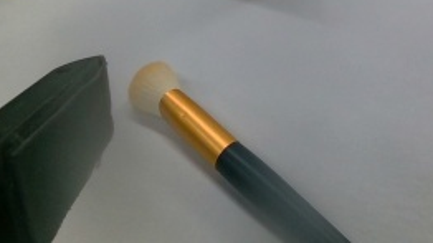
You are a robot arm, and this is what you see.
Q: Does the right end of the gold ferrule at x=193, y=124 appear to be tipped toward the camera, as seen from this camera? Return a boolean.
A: True
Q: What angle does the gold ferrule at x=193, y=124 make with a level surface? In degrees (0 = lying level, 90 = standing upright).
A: 5 degrees
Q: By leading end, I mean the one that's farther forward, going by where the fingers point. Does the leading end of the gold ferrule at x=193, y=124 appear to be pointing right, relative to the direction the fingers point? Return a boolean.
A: False
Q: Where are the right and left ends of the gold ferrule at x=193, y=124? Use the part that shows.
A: x=223, y=154 and x=163, y=95
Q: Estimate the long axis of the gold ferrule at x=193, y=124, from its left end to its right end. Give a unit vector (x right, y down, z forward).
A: x=0.65, y=0.59, z=-0.47
